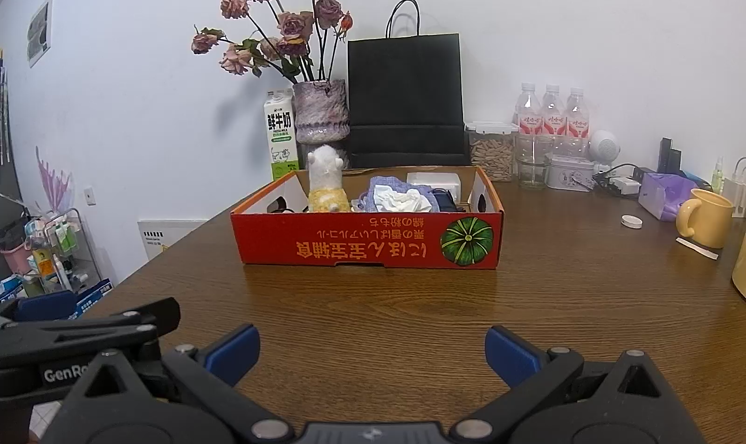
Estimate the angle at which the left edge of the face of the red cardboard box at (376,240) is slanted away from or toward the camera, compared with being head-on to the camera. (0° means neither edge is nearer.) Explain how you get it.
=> Normal (right, down, forward): (-0.16, 0.42, -0.89)
Result: away from the camera by 10°
